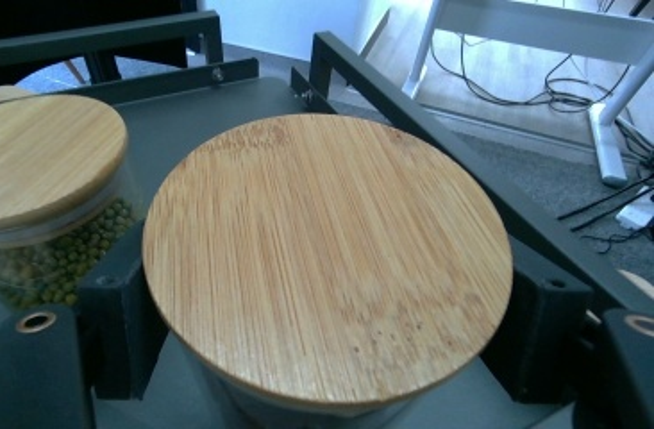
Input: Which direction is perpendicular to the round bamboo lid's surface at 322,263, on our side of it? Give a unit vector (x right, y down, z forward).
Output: (0.06, -0.64, -0.77)
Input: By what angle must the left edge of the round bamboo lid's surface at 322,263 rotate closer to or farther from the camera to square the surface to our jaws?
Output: Turn it 3 degrees closer to the camera
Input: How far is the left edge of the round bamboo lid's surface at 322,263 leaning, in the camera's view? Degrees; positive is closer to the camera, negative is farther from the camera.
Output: 4
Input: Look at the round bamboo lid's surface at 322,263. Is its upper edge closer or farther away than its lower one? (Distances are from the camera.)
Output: Farther away
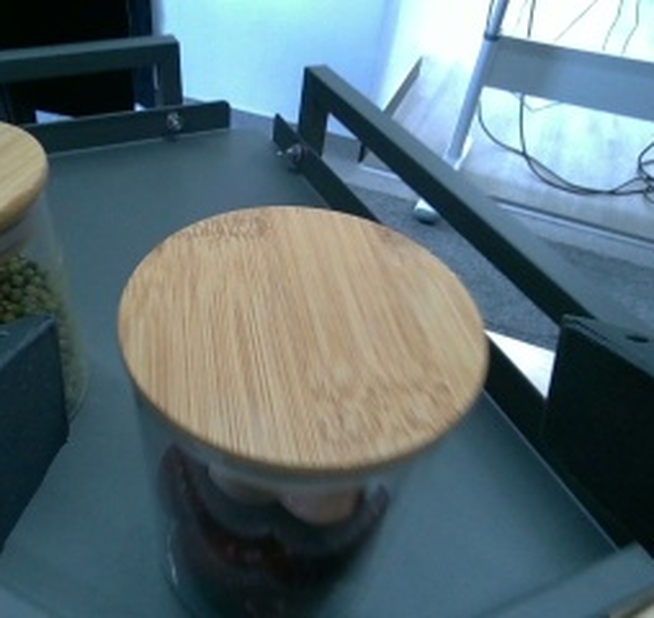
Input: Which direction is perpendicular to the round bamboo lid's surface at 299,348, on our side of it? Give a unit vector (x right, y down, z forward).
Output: (0.11, -0.73, -0.67)
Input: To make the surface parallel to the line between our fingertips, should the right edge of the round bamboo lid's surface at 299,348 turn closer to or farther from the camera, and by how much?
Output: Turn it 1 degree closer to the camera
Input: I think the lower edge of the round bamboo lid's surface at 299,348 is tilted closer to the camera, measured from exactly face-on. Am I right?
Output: Yes
